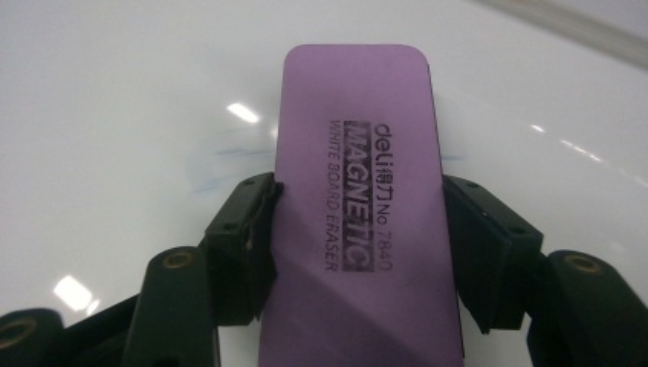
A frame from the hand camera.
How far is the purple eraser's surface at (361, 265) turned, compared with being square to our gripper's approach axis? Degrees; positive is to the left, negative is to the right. 3
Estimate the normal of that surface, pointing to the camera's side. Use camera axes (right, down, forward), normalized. x=-0.04, y=-0.32, z=-0.95
